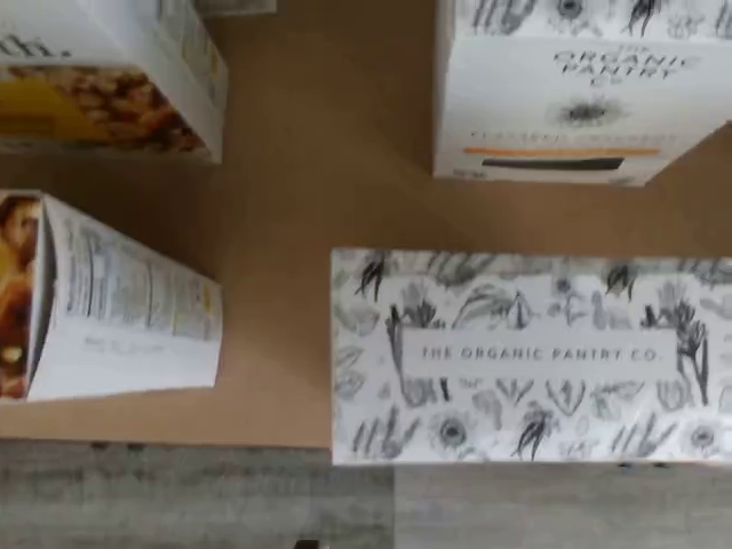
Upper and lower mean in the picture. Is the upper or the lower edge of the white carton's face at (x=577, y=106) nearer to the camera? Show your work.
Normal (right, down, forward): [-0.03, 0.99, -0.15]
Result: upper
